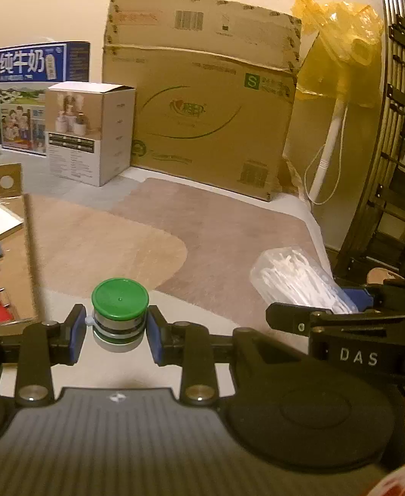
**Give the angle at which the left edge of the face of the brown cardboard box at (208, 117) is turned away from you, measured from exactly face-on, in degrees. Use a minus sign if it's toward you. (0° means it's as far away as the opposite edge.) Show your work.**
Normal (right, down, forward): (-0.18, 0.55, -0.82)
Result: 7

